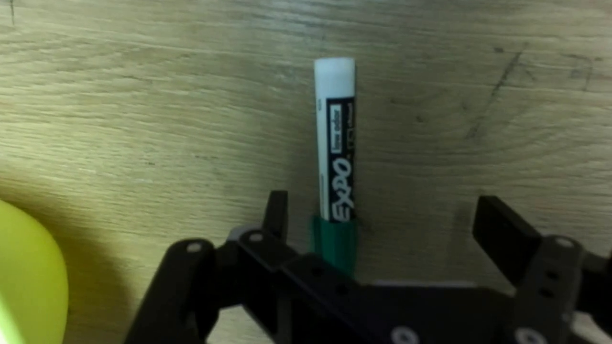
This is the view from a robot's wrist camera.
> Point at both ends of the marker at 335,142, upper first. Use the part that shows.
334,57 and 337,223
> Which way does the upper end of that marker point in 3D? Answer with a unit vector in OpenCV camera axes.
(-0.04, -0.95, -0.31)
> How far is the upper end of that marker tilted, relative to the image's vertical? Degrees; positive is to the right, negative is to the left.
-1
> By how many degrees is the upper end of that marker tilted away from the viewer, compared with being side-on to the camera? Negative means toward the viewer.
-14
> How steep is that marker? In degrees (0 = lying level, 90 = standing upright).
3 degrees
